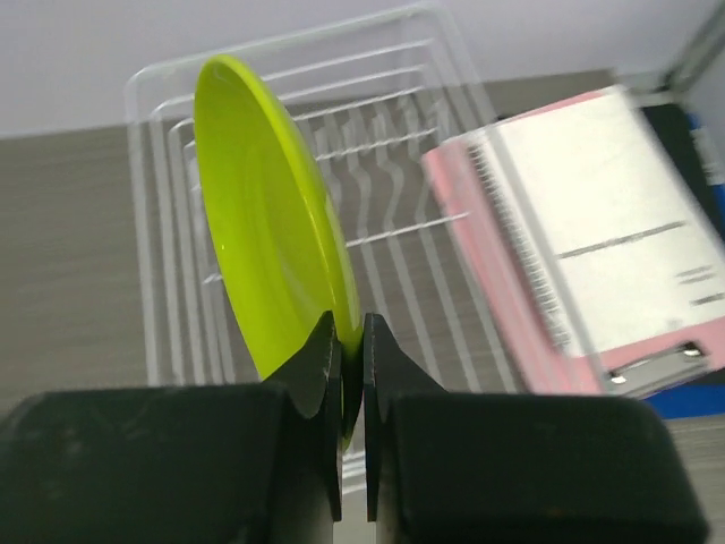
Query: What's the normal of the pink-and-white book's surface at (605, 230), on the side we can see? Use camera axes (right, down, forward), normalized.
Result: (-0.03, -0.32, -0.95)
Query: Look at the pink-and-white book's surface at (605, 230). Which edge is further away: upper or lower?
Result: The upper edge
